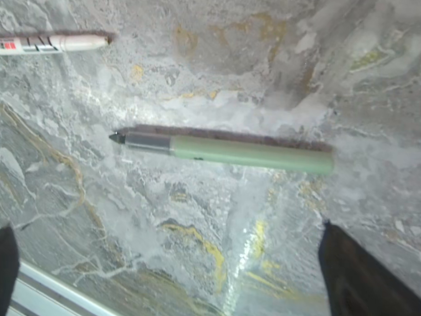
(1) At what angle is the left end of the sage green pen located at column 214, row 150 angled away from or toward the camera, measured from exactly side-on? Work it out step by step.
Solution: Ends: left column 109, row 136; right column 333, row 166
Axis, right to left (right, down, forward): (-0.99, -0.11, 0.11)
Result: Away from the camera by 6°.
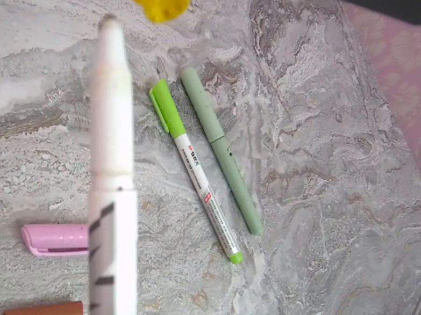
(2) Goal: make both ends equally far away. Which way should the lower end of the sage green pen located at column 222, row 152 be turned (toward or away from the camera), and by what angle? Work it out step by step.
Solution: Ends: lower column 259, row 234; upper column 185, row 68
Axis, upper to lower (right, down, forward): (0.44, 0.90, 0.03)
Result: Turn it toward the camera by 2°.
